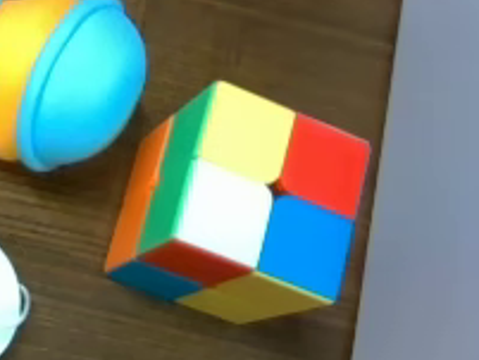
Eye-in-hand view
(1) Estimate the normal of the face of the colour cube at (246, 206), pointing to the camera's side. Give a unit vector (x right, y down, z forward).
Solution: x=0.47, y=-0.26, z=-0.84
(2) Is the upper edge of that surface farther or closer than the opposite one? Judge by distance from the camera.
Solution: Farther
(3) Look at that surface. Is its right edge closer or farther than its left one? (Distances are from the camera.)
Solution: Farther
